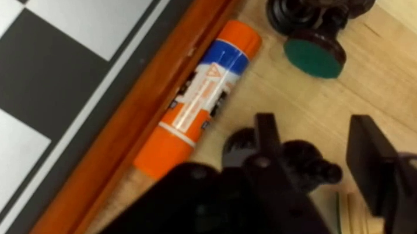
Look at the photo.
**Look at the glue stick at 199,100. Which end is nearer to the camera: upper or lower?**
the lower end

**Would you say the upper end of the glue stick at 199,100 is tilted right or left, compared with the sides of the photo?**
right

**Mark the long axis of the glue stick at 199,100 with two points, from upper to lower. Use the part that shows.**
247,25 and 150,176

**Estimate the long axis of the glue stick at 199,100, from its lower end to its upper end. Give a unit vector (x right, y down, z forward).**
(0.53, -0.84, 0.13)

